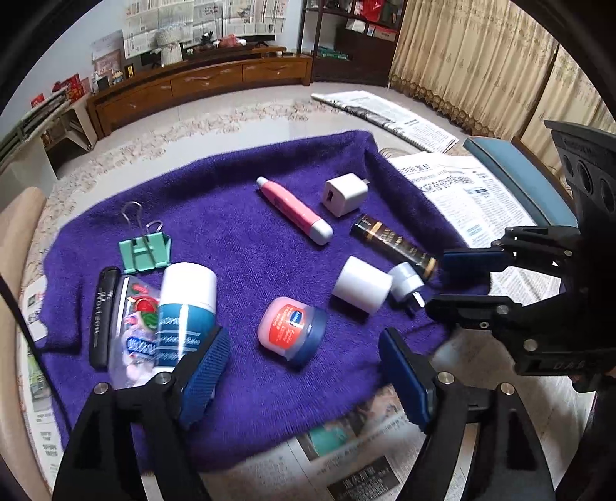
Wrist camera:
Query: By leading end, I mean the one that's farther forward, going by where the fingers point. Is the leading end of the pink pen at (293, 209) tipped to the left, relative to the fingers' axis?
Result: yes
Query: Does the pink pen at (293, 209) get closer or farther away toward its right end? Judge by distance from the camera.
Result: closer
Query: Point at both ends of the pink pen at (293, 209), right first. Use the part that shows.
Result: (329, 240) and (257, 179)
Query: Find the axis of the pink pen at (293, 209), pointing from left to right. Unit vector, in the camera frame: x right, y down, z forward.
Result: (0.68, 0.64, -0.37)
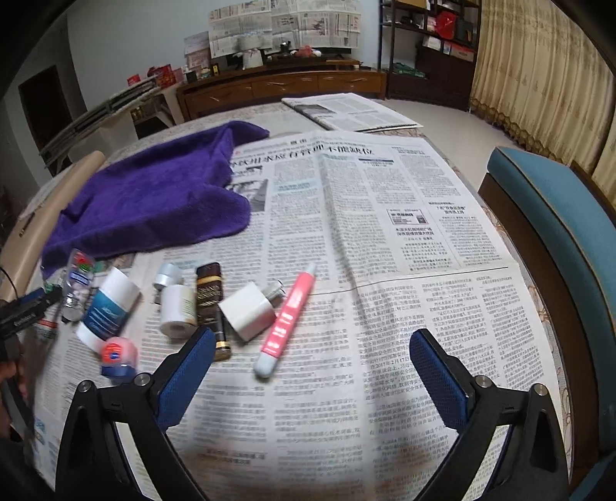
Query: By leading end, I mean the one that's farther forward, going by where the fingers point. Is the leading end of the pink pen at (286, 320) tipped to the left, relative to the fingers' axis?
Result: no
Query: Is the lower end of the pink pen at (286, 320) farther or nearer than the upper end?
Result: nearer
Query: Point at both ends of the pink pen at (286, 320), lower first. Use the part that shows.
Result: (259, 376) and (314, 263)
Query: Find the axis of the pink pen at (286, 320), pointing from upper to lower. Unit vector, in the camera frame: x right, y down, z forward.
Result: (-0.38, 0.72, -0.58)
